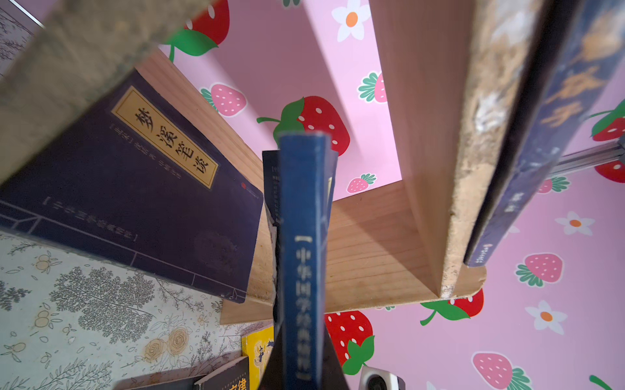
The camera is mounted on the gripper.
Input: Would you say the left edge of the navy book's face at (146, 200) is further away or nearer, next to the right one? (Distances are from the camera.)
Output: Nearer
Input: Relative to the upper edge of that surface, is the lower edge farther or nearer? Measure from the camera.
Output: Nearer
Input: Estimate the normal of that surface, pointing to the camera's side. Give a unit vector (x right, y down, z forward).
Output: (0.91, -0.30, -0.29)
